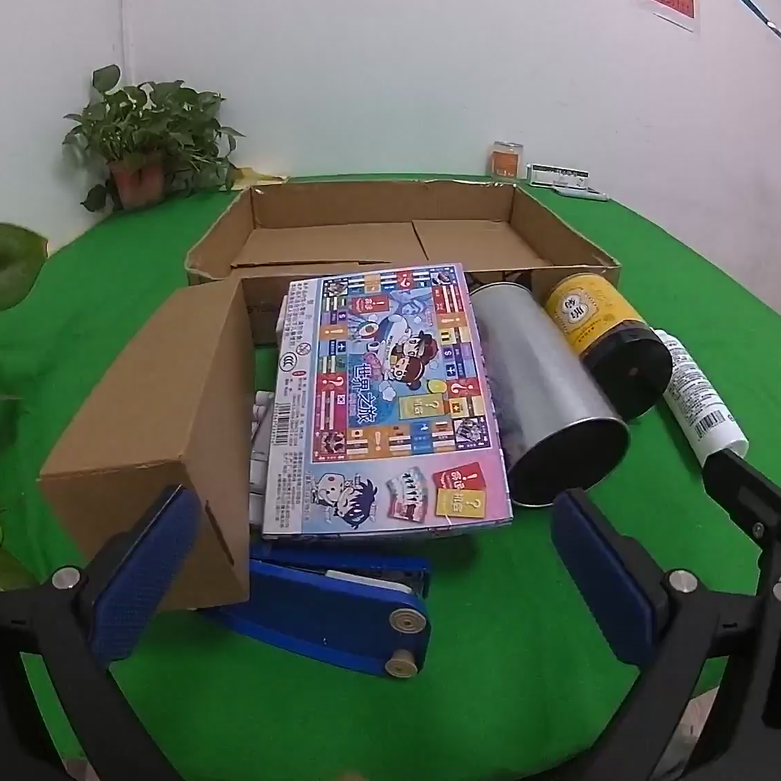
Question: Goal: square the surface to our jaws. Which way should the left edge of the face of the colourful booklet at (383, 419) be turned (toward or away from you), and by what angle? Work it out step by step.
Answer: Normal (right, down, forward): (-0.11, -0.54, -0.84)
Line between the fingertips: (1.00, 0.00, 0.05)
Result: turn it 9° toward me

